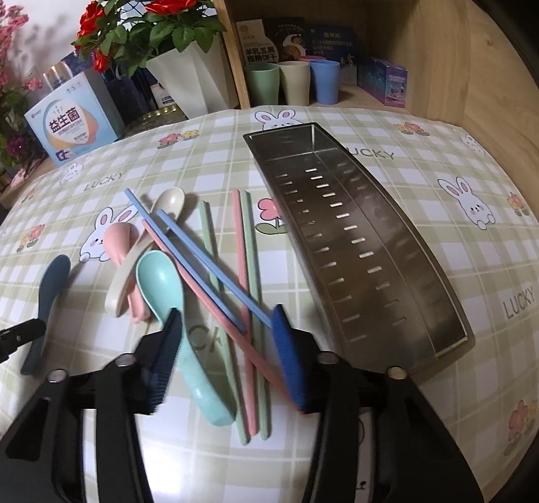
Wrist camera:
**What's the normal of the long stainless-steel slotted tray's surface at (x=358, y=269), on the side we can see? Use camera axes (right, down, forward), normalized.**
[-0.07, -0.60, -0.80]

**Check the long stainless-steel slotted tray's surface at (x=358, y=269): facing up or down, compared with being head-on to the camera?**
Up

